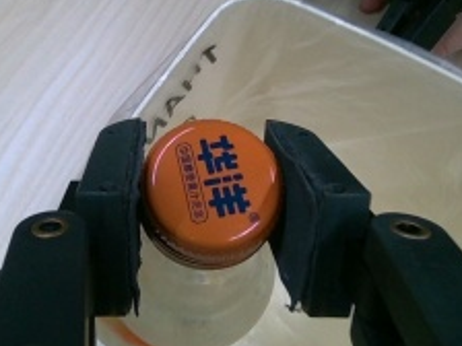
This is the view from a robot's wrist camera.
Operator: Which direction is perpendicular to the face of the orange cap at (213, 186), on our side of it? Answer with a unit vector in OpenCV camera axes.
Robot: [0.12, -0.42, -0.90]
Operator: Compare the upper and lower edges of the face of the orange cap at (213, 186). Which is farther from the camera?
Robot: Upper.
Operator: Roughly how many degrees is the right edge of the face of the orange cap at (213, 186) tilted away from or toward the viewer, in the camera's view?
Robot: Away by 5 degrees.
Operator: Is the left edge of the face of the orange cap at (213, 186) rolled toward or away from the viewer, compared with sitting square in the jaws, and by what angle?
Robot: 0 degrees.
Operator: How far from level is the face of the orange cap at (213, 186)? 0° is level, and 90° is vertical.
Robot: 6 degrees.
